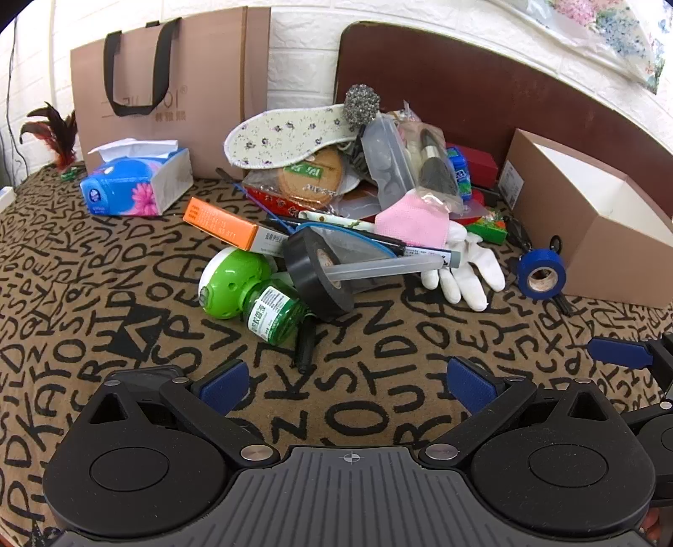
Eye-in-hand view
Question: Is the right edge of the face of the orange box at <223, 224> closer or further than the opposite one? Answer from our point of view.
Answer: Closer

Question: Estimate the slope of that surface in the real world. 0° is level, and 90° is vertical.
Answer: 50°

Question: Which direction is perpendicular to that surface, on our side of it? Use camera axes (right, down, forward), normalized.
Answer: x=-0.19, y=0.01, z=-0.98

